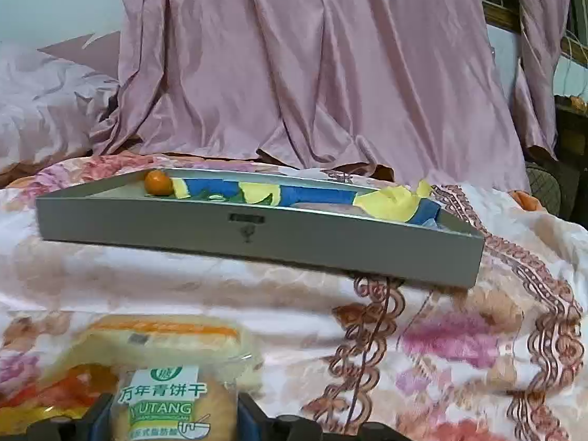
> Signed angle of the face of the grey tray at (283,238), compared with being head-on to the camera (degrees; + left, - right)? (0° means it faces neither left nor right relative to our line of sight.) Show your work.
Normal (right, down, forward): [-0.10, 0.34, -0.93]
Result: 8
